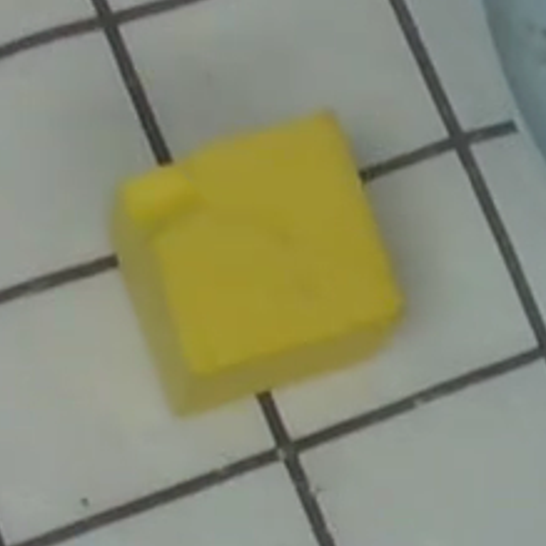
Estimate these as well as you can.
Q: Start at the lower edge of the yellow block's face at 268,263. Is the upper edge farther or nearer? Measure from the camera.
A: Farther
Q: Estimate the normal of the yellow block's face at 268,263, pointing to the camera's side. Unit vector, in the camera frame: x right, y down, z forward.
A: x=0.11, y=-0.28, z=-0.95
